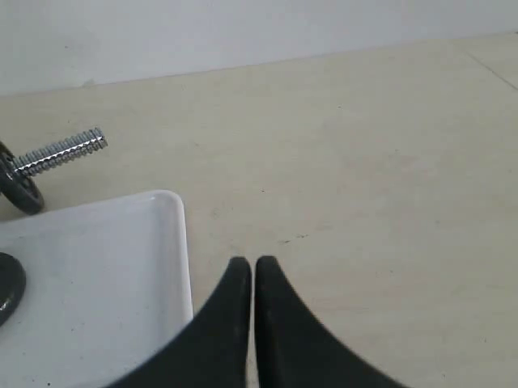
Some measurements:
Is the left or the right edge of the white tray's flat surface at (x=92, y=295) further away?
Left
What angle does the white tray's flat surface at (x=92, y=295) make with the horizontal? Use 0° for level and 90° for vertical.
0 deg
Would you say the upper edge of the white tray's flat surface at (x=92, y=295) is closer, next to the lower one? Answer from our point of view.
No
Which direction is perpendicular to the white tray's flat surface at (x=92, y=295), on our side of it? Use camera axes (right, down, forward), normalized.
x=-0.10, y=-0.75, z=-0.65
